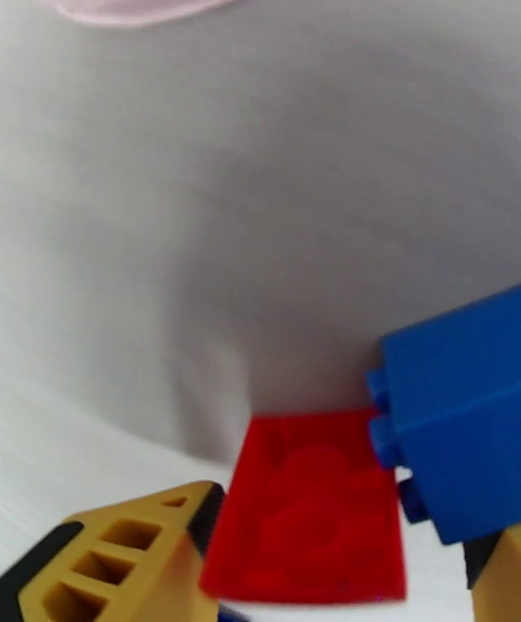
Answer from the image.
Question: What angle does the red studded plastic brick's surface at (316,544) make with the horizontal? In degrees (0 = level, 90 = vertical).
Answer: 84°.

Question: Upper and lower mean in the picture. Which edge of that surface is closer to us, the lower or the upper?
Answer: Lower.

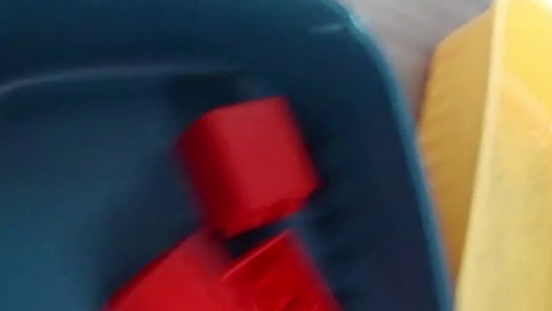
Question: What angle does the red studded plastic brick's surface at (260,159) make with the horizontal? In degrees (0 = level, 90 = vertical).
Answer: 2°.

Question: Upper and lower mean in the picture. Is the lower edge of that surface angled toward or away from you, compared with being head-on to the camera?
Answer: Toward.

